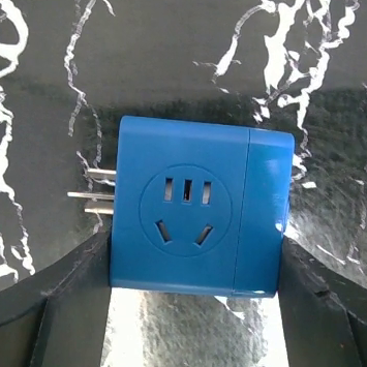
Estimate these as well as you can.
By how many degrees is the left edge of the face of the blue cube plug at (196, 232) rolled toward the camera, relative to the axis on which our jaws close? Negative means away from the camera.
2
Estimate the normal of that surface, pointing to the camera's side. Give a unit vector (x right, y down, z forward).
(-0.01, 0.00, -1.00)
